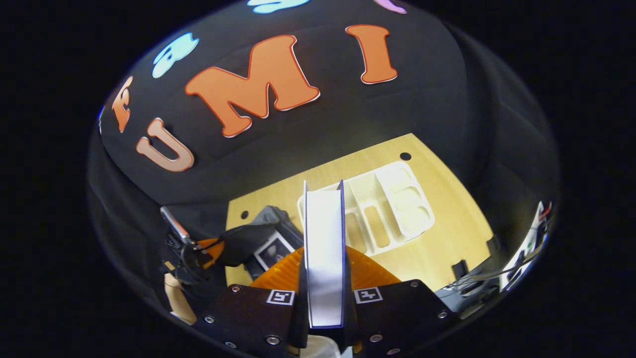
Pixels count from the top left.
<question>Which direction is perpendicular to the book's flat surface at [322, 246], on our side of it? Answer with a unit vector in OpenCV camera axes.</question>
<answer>[0.01, -0.36, -0.93]</answer>
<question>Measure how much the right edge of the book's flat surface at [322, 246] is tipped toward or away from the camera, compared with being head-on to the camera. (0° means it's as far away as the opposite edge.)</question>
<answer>2 degrees away</answer>
